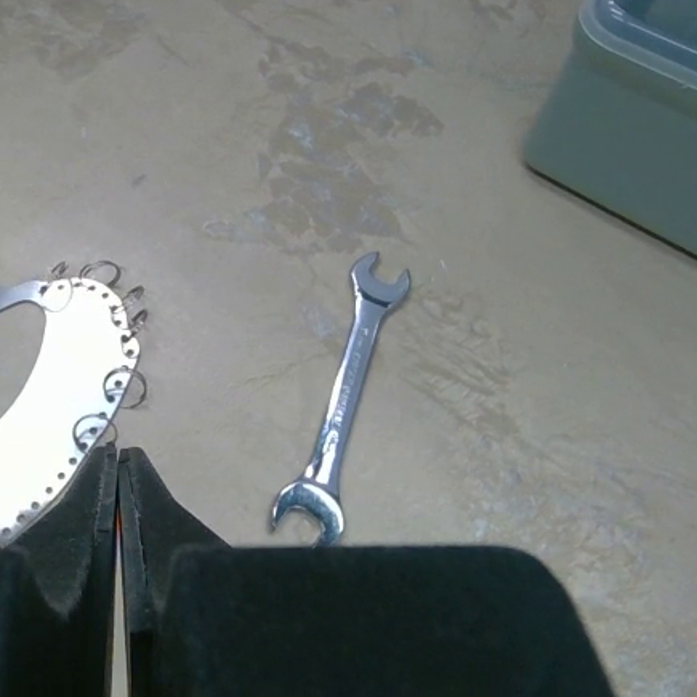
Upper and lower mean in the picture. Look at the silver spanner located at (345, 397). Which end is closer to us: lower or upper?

Lower

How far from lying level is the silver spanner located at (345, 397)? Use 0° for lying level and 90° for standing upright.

1°

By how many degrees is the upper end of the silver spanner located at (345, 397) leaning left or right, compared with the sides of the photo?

17° right

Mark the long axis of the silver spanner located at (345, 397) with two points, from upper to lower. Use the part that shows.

(388, 256) and (301, 539)

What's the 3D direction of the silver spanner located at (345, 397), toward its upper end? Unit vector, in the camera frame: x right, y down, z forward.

x=0.26, y=-0.85, z=0.45

